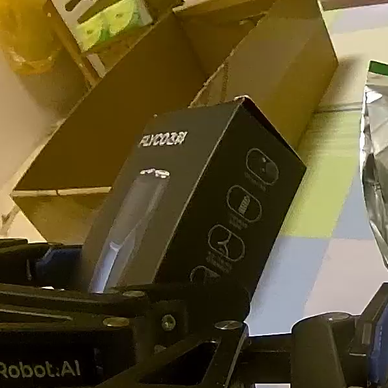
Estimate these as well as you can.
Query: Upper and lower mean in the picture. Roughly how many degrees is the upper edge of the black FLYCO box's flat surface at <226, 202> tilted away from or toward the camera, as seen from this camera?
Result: Toward by 1 degree
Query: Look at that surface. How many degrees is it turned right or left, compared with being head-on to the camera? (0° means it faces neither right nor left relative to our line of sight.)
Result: Right by 32 degrees
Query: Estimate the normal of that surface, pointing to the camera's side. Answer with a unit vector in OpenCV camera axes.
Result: [0.48, 0.00, -0.88]
